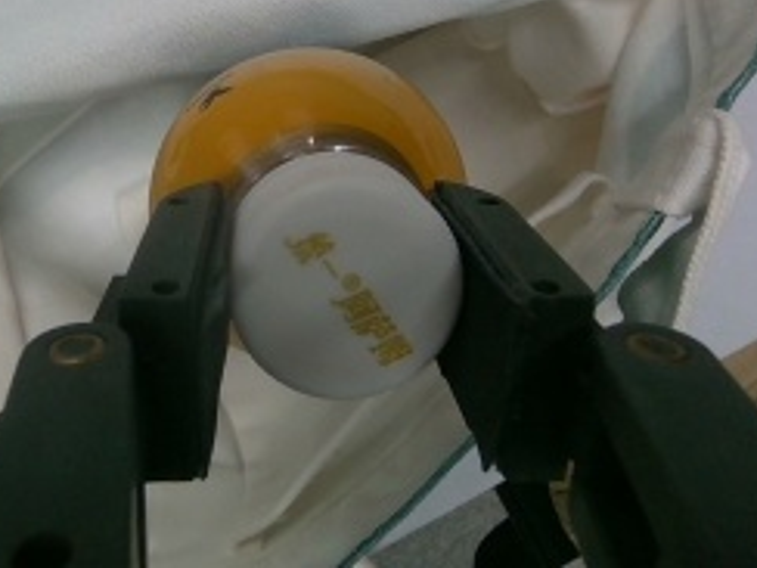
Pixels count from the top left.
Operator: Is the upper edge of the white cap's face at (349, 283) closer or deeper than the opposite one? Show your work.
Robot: Normal (right, down, forward): (0.14, 0.33, -0.94)
Result: closer
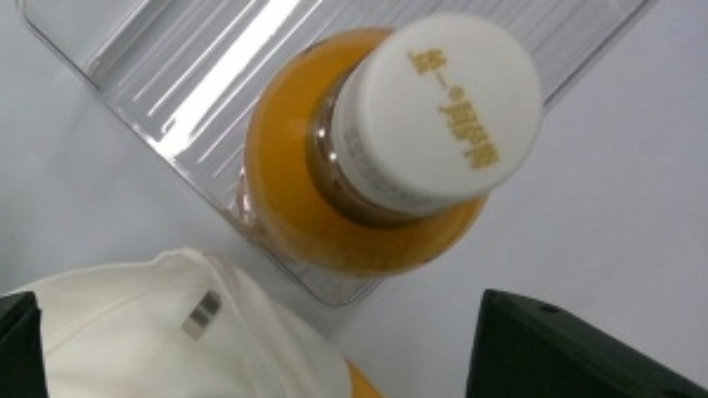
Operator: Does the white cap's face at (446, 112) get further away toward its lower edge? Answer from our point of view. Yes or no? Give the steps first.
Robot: Normal (right, down, forward): (0.24, -0.07, -0.97)
Result: no
